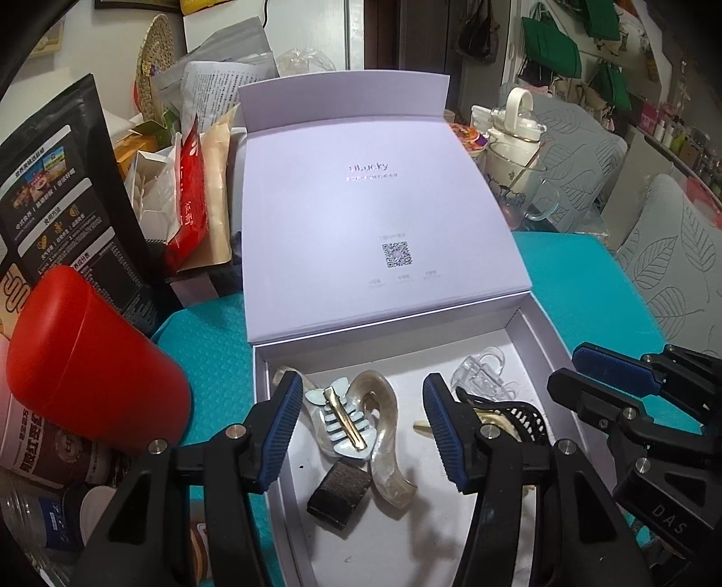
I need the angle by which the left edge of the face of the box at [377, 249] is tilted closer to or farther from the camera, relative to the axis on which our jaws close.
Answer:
closer by 3 degrees
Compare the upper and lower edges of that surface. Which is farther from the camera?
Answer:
upper
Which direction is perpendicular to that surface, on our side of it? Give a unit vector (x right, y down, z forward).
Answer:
[0.07, -0.34, -0.94]
